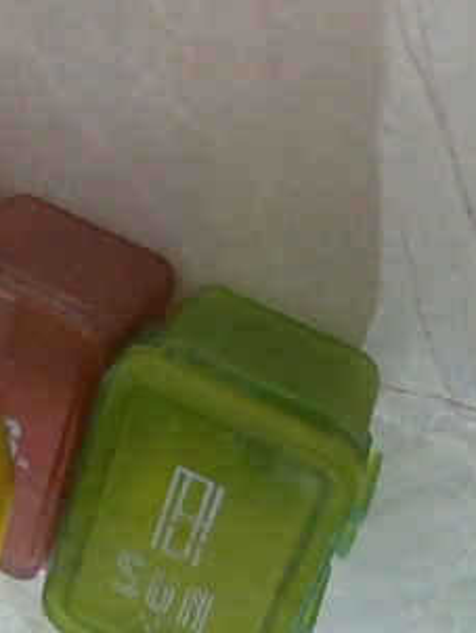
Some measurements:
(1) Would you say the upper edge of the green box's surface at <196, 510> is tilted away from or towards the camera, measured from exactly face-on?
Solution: Towards the camera
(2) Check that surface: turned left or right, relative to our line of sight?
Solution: Left
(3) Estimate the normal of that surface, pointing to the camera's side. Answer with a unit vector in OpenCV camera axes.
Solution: [-0.32, 0.42, -0.85]
